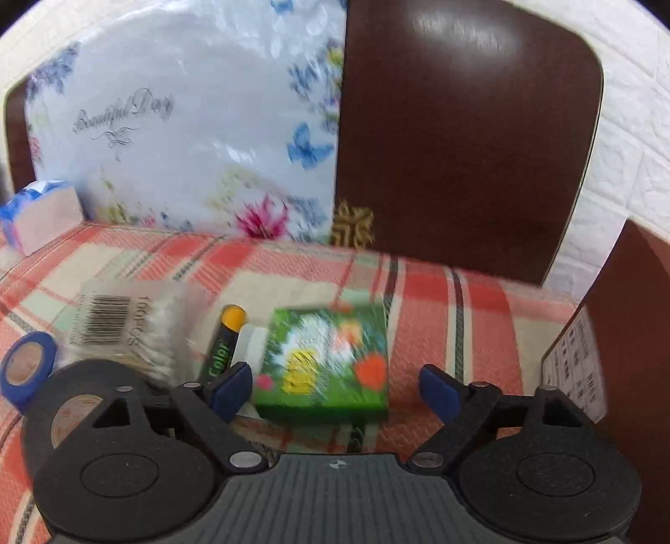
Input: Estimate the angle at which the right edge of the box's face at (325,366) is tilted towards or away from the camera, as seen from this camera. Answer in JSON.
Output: {"direction": "towards", "degrees": 6}
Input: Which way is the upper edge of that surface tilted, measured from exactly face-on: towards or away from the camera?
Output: Away.
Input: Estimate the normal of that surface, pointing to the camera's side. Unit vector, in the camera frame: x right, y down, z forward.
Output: [-0.06, -0.77, -0.63]
